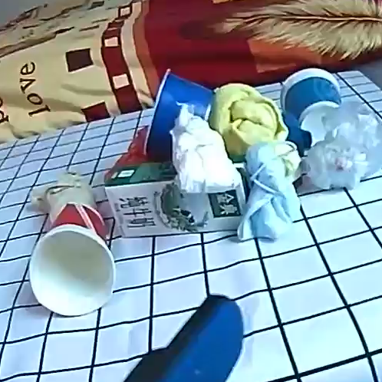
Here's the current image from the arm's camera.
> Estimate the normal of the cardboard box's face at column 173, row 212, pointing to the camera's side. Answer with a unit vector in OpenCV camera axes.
(-0.22, 0.49, -0.84)
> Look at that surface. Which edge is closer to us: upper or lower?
Upper.
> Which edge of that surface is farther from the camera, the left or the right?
Left.
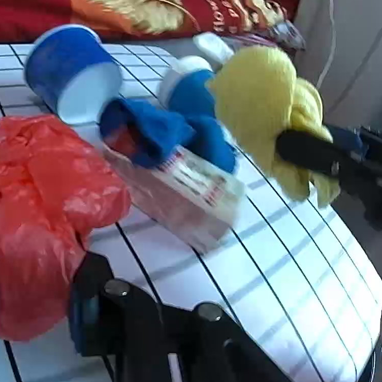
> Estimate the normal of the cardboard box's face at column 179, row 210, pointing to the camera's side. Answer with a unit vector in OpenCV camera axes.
(-0.31, 0.47, -0.83)
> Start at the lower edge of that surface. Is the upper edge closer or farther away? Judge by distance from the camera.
Closer.
